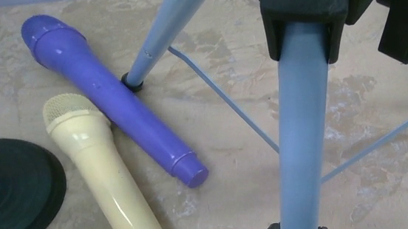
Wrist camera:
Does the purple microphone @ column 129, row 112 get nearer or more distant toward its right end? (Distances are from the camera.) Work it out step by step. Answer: Ends: right column 202, row 182; left column 29, row 18
Axis, left to right (right, down, forward): [0.64, 0.59, -0.49]
Result: Nearer
